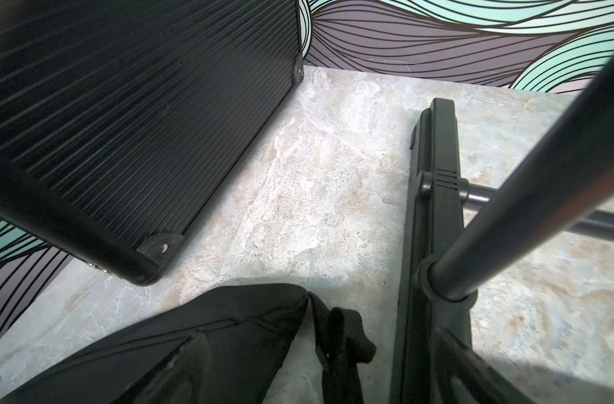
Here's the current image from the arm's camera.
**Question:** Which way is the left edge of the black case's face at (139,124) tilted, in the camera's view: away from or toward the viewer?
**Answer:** Toward the viewer.

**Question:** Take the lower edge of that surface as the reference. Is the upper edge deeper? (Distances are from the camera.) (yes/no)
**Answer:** No.

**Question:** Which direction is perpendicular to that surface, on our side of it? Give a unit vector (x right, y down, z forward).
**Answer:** (0.93, 0.27, -0.26)

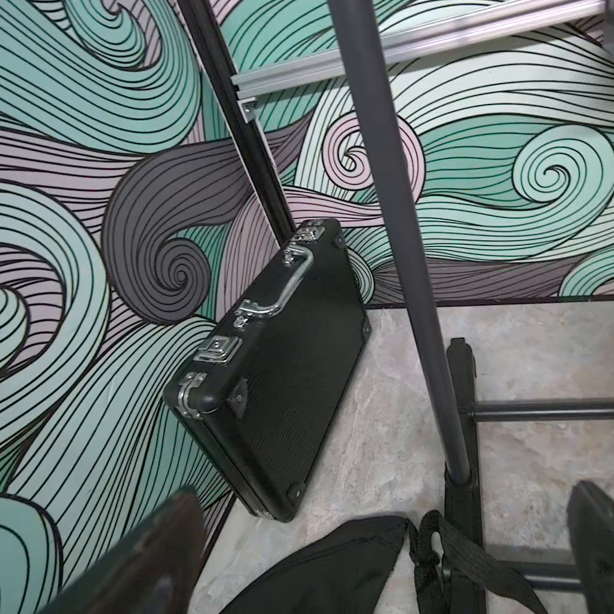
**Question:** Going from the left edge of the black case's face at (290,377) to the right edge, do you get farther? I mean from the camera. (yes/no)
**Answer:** Yes.

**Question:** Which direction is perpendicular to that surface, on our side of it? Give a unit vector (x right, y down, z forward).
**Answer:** (0.85, 0.06, -0.52)

